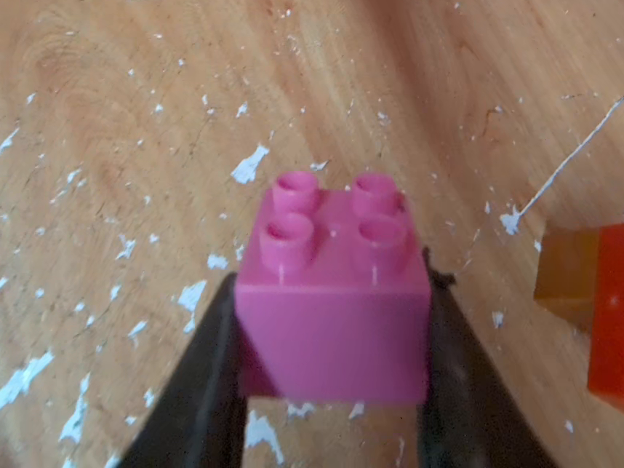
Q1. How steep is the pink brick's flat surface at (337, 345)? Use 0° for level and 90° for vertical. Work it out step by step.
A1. Normal (right, down, forward): (0.01, 0.59, -0.81)
Up: (0.29, -0.10, -0.95)
Result: 45 deg

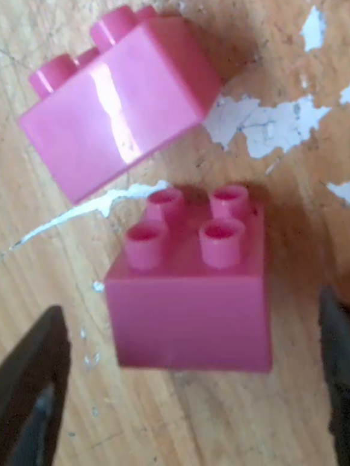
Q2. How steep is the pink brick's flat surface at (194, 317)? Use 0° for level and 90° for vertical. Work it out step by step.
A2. Normal (right, down, forward): (-0.24, 0.46, -0.86)
Up: (-0.22, 0.48, -0.85)
Result: 2 deg

